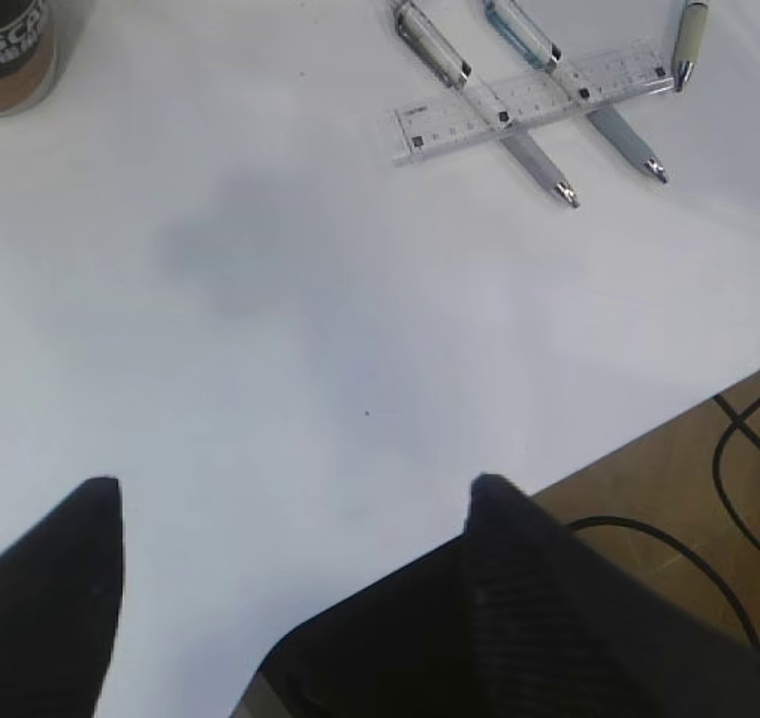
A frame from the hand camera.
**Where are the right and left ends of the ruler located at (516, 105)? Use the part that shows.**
(670, 62) and (382, 143)

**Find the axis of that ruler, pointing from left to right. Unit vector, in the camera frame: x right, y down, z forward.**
[0.88, -0.32, 0.35]

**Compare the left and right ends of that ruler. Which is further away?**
Right.

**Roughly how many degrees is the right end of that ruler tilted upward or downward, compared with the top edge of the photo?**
Up by 16 degrees.

